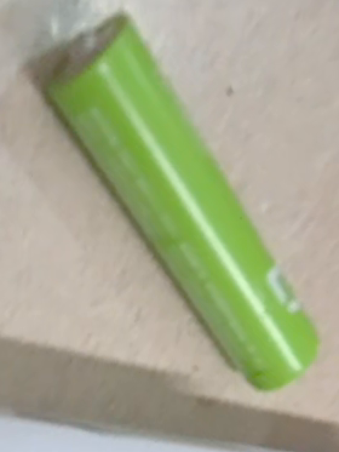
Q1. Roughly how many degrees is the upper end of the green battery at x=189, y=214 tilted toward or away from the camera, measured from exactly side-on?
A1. 23 degrees toward

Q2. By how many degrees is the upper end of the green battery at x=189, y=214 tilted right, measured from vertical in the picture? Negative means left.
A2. -32

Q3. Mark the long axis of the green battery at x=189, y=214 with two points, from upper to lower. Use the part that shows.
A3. x=76, y=37 and x=293, y=378

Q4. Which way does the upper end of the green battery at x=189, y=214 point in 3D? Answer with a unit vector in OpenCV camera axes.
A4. (-0.55, -0.75, -0.36)

